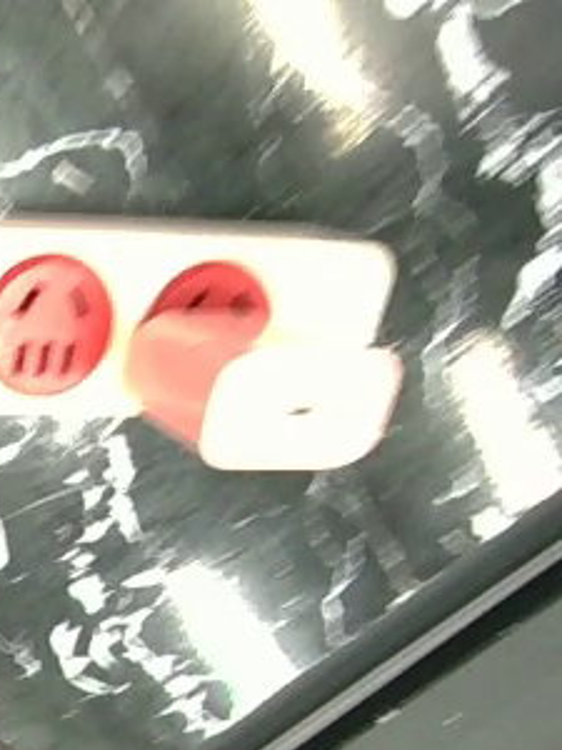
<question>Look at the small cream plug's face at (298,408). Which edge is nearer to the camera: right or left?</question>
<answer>The left edge</answer>
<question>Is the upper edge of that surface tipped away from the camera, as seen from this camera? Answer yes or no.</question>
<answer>No</answer>
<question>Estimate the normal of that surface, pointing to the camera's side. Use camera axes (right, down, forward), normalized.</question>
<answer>x=0.53, y=0.29, z=-0.80</answer>
